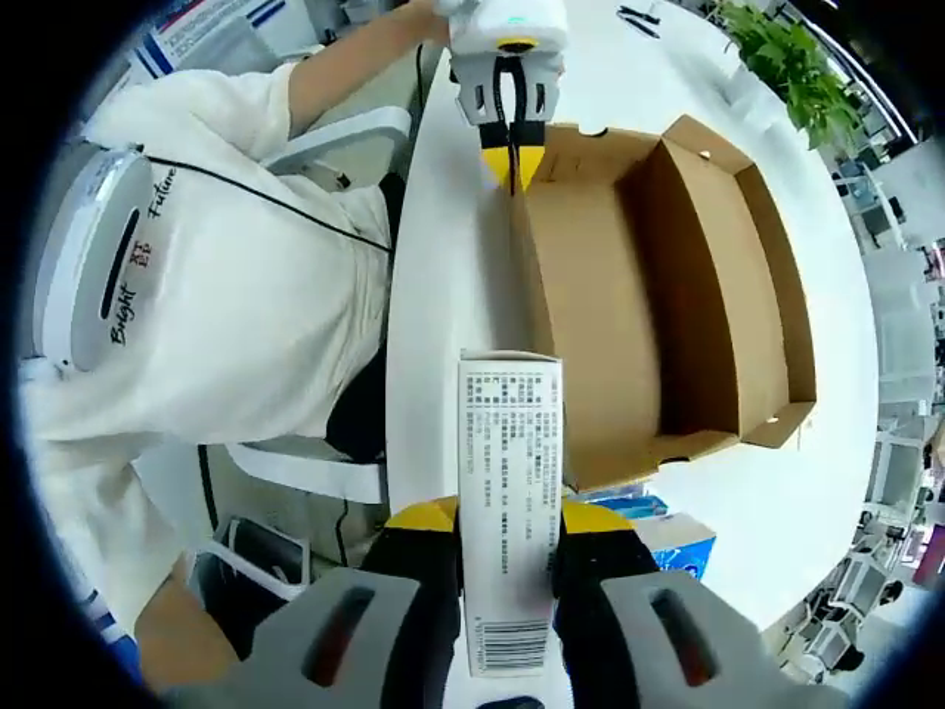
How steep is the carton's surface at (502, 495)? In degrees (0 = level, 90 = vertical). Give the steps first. Normal (right, down, forward): (-0.03, -0.13, -0.99)
Up: (-0.01, -0.10, -0.99)
Result: 2°
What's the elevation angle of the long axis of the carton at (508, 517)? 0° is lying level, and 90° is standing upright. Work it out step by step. Ends: upper (502, 352); lower (513, 676)
Axis, lower to upper (right, down, forward): (-0.03, -0.99, 0.13)
Up: (-0.01, -0.10, -0.99)
Result: 2°
